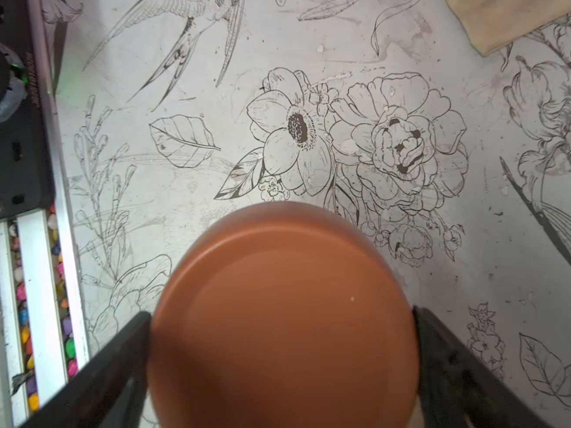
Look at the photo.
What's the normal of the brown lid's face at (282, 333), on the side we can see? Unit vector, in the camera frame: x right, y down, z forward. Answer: x=0.02, y=0.19, z=-0.98
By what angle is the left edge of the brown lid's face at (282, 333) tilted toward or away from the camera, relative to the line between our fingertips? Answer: 0°.
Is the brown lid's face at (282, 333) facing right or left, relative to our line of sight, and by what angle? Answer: 0°.
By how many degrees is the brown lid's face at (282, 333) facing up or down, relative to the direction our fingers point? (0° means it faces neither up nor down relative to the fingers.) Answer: Up by 25°.
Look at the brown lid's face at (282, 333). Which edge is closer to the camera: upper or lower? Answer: The upper edge.
